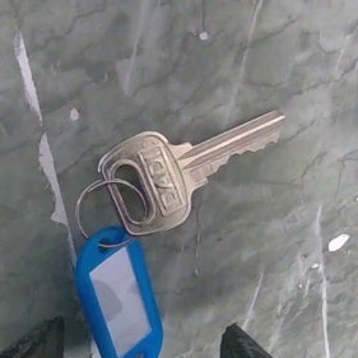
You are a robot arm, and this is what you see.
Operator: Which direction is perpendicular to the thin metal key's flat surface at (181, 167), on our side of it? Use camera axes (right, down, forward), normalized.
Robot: (0.40, 0.28, -0.87)
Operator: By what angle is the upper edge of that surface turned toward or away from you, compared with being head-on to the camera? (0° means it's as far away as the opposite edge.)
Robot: 16 degrees toward.
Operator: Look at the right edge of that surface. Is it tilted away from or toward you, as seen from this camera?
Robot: Away.
